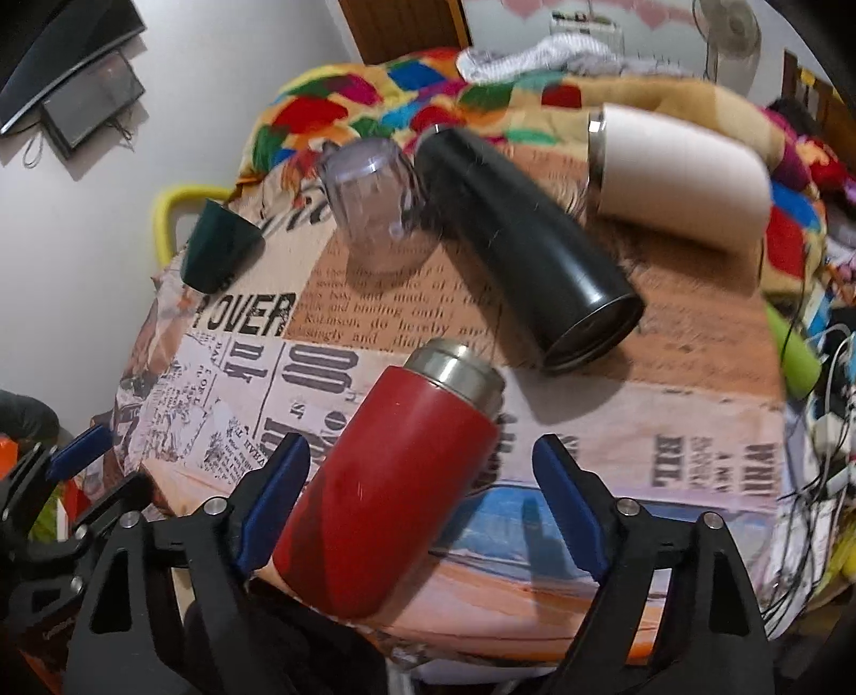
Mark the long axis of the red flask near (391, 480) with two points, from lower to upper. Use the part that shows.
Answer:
(309, 604) and (469, 349)
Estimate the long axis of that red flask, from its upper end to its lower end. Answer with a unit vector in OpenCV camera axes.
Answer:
(-0.50, 0.82, -0.26)
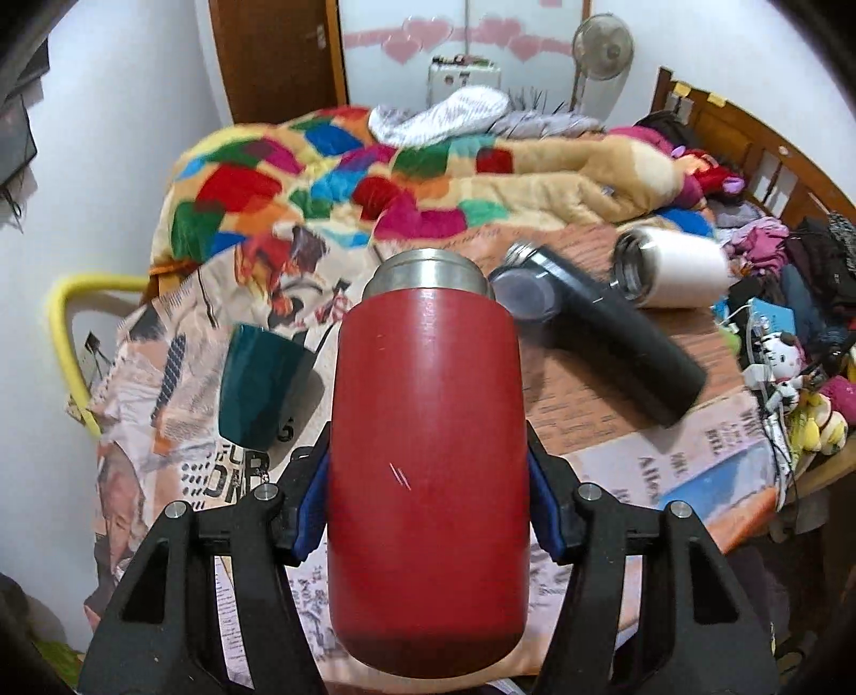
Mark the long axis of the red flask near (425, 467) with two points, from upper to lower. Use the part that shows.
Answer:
(425, 249) and (427, 677)
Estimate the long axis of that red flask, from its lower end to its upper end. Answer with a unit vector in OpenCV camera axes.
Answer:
(0.00, -0.93, 0.37)
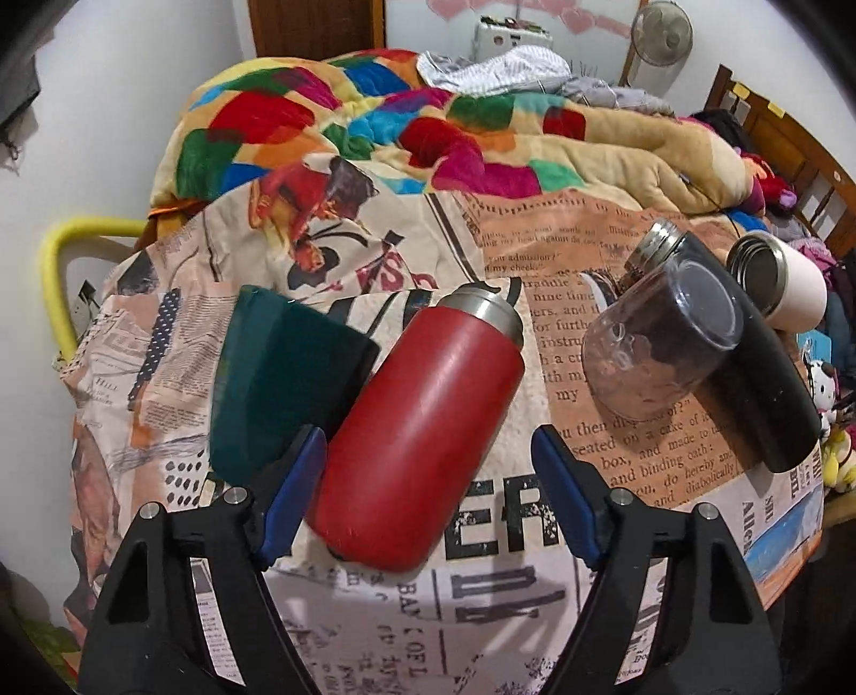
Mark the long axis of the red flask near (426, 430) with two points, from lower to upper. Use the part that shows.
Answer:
(354, 564) and (493, 293)
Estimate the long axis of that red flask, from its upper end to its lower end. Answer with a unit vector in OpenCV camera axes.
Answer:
(-0.44, 0.80, -0.40)
